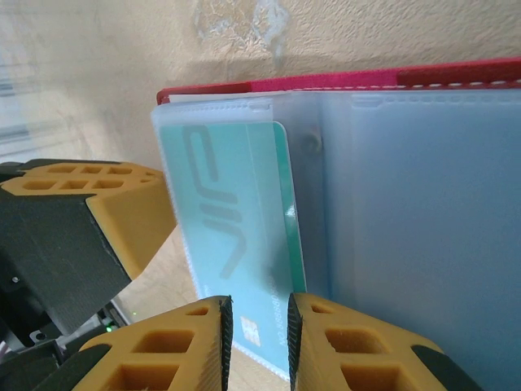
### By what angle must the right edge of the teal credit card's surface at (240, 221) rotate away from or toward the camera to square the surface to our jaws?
Turn it away from the camera by 38 degrees.

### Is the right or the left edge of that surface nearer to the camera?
Right.

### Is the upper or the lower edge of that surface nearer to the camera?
Upper.

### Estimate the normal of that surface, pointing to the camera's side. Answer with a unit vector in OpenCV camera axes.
x=-0.61, y=0.35, z=-0.71

